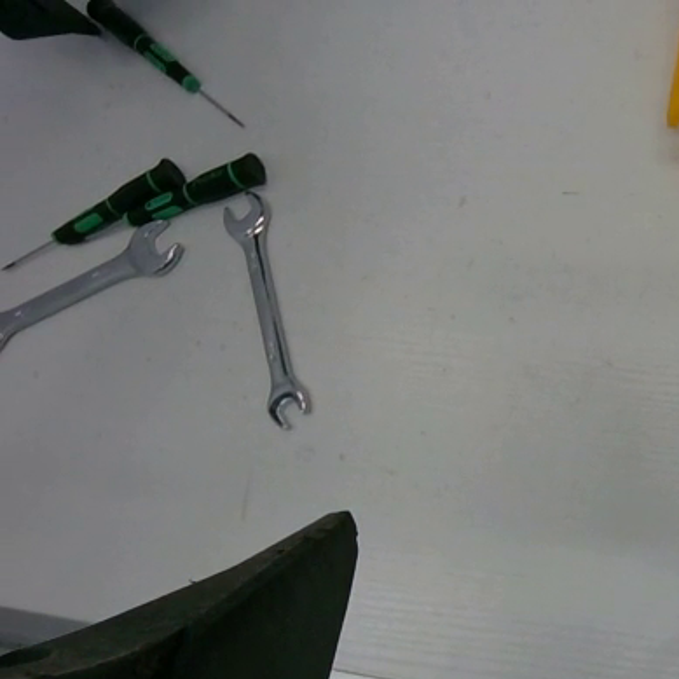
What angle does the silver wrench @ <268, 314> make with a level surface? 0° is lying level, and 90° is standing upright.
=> 0 deg
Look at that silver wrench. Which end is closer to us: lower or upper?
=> the lower end
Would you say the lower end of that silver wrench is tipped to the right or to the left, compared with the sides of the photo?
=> to the right
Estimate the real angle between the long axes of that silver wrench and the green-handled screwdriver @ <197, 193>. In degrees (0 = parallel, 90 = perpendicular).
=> 85 deg
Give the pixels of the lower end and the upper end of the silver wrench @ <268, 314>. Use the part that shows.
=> <293, 427> and <241, 193>
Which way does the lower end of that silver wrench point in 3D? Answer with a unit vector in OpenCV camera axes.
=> [0.20, 0.90, -0.38]
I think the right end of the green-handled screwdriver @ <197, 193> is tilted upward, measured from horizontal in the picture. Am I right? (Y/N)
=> Y
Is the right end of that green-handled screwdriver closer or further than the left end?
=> closer
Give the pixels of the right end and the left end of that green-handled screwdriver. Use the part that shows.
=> <264, 166> and <127, 221>
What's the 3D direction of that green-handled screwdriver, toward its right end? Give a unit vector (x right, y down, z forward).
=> [0.82, -0.29, -0.49]
